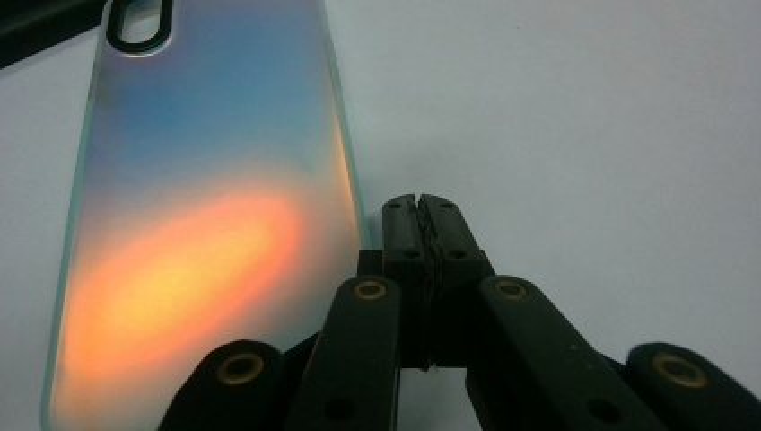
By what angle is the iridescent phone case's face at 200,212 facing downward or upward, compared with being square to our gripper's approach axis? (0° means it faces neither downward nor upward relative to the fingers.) up by 42 degrees
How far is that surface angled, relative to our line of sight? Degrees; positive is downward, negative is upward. -25
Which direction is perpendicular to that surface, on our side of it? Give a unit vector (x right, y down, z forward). x=0.10, y=-0.40, z=-0.91
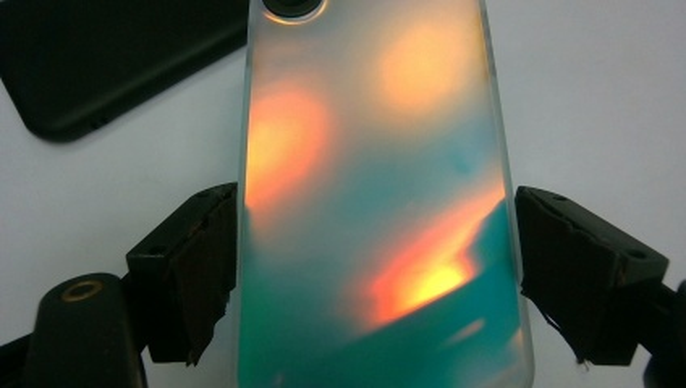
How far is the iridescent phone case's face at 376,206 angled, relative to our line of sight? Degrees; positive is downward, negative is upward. -11
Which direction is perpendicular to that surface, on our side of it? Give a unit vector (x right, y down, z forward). x=0.04, y=-0.22, z=-0.97
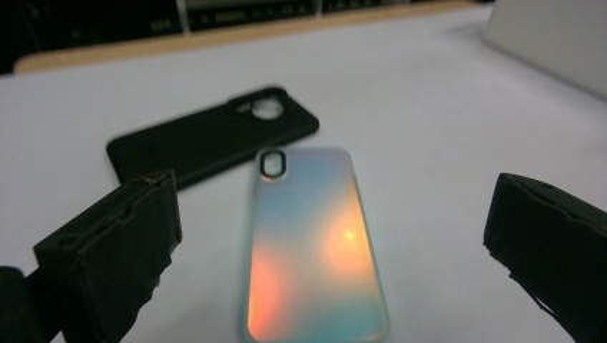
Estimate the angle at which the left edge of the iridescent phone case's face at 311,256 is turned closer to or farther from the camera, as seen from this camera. closer by 5 degrees
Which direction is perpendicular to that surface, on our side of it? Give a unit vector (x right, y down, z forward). x=0.05, y=-0.70, z=-0.71
